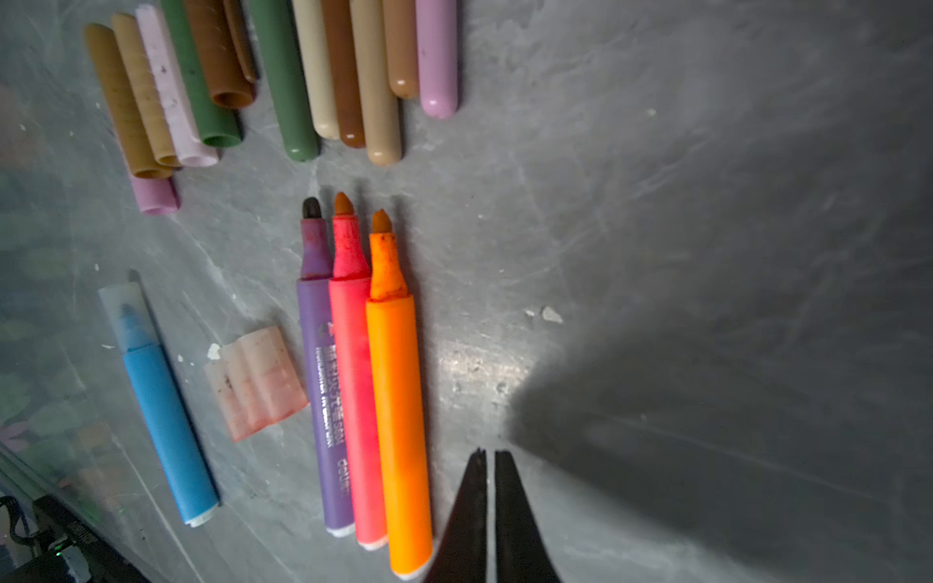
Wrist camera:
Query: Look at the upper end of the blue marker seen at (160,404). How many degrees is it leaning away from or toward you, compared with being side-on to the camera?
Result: 1° toward
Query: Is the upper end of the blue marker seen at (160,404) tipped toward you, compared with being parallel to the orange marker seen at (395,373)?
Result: No
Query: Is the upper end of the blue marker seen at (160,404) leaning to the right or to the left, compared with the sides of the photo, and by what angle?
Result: 20° left
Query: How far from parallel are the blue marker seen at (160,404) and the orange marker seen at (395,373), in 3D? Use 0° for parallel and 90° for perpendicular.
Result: 19°
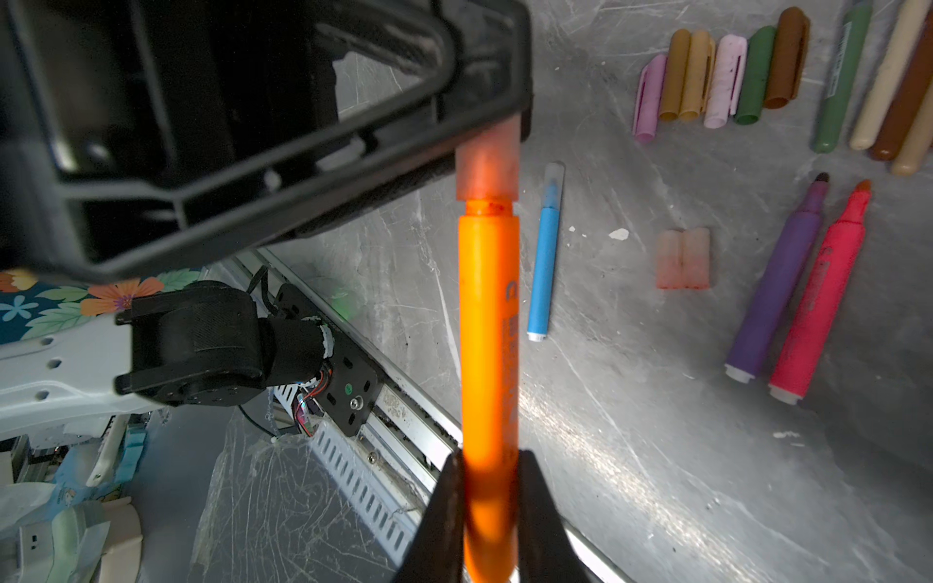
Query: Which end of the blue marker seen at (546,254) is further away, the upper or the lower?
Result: Upper
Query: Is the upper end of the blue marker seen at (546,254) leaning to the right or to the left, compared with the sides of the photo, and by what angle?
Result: 6° right
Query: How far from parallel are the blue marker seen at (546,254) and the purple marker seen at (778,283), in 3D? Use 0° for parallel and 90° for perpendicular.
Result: 18°
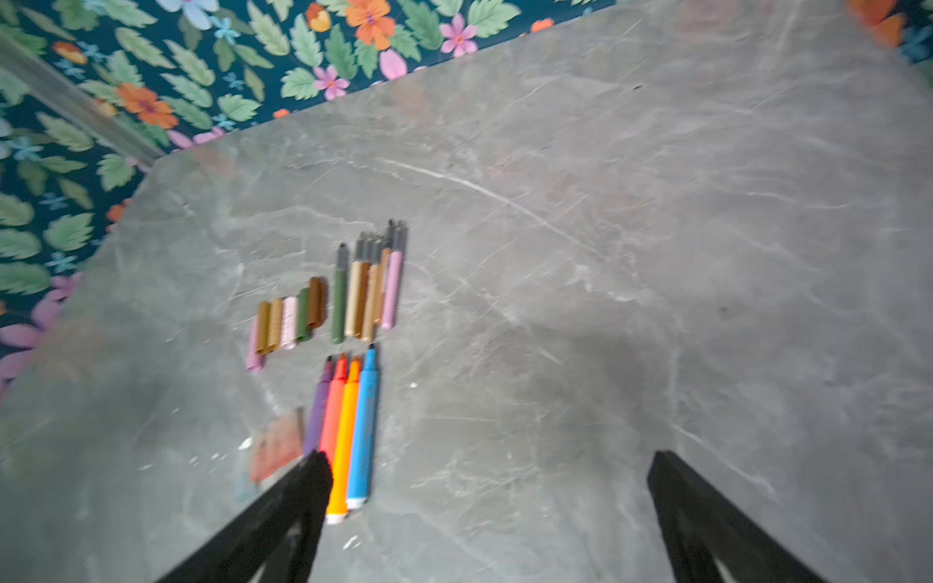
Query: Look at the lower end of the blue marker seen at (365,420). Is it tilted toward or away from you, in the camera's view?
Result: Toward
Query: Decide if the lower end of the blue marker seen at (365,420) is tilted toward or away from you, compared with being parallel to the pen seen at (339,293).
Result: Away
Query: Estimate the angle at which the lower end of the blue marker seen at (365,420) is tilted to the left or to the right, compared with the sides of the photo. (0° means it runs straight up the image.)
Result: 6° left
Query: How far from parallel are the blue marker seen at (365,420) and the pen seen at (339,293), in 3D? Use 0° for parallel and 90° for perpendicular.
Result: 11°
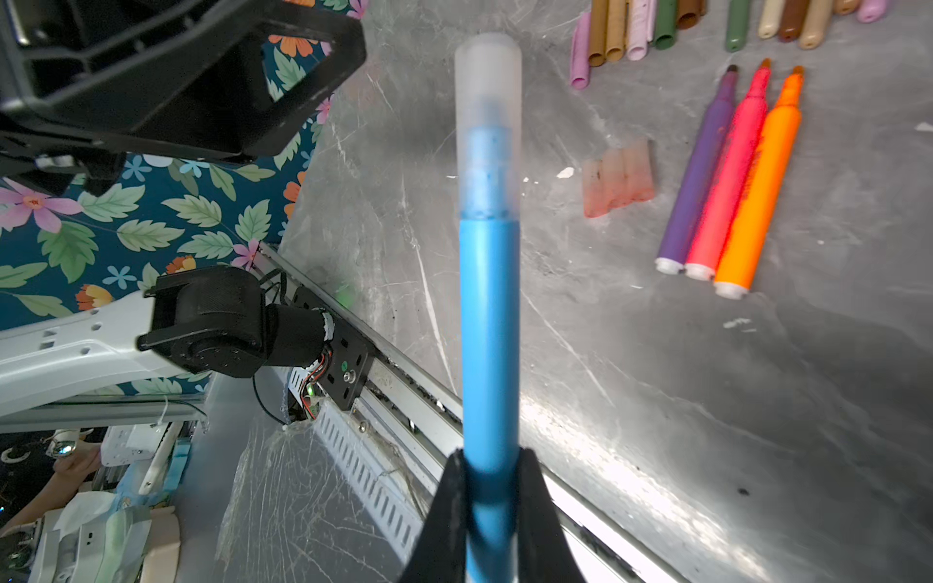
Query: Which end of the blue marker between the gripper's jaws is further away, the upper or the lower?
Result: Lower
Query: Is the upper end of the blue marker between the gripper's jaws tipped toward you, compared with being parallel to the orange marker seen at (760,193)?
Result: Yes
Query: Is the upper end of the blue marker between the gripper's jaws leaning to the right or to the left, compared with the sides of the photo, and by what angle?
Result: 0°
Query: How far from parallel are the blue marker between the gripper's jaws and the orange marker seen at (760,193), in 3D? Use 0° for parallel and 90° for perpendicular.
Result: 22°
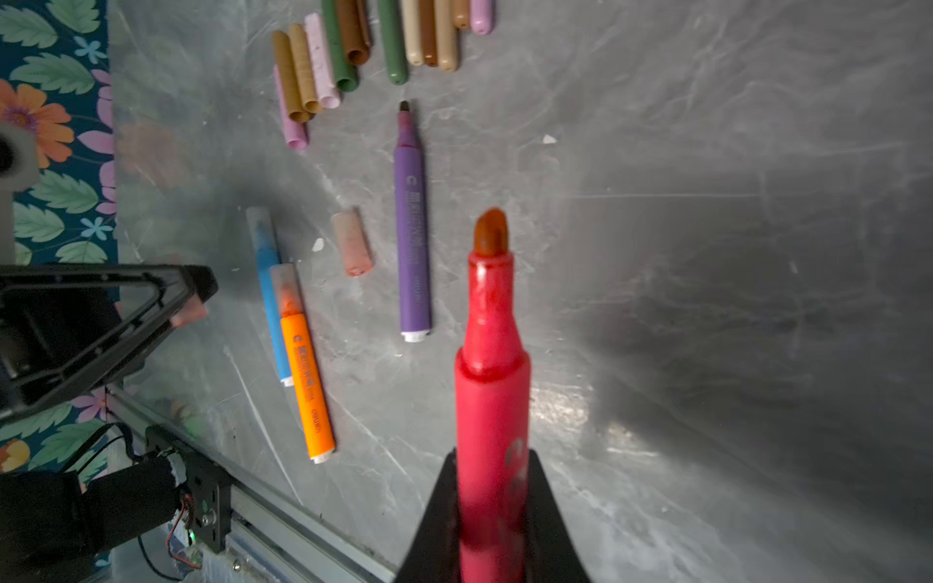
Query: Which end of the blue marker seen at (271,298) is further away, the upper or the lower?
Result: Upper
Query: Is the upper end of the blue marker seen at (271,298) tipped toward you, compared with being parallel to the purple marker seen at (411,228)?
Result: No
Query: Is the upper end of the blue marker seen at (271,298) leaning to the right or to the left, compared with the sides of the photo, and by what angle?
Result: 8° left
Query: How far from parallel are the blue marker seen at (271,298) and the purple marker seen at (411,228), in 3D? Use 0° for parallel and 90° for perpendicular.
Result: 16°
